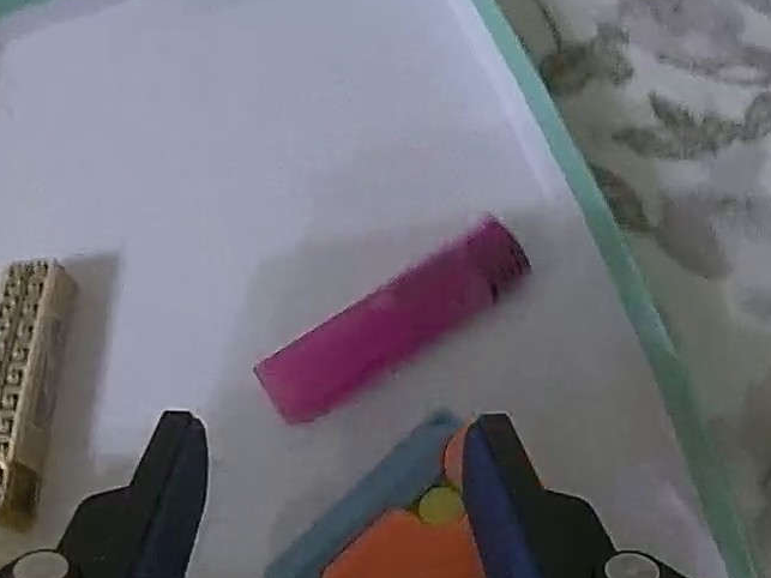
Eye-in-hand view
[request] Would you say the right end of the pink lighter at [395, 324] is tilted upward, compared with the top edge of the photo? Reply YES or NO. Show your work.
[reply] Ends: right [518, 242]; left [271, 403]
Result: YES
